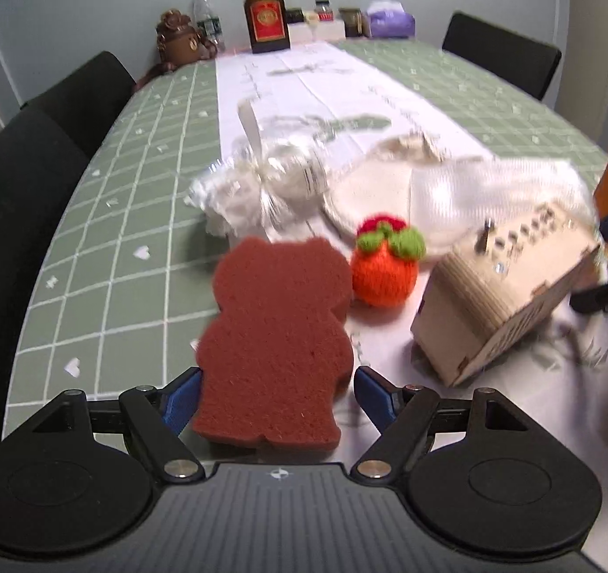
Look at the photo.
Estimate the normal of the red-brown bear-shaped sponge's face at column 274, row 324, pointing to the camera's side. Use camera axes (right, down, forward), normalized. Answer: (0.01, -0.65, -0.76)
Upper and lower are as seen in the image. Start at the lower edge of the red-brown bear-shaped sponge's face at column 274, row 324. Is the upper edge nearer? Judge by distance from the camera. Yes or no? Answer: No
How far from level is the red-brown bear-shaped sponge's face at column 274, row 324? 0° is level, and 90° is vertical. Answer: 6 deg
